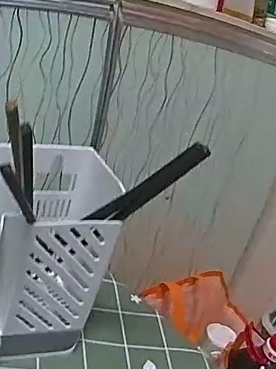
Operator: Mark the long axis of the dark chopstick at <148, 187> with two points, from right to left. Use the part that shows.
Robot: <207, 147> and <89, 227>
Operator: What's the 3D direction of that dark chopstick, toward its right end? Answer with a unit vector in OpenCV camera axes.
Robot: (0.73, -0.49, -0.47)
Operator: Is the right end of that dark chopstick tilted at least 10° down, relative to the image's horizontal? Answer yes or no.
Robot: no
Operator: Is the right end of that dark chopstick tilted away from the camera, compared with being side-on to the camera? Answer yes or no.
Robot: no
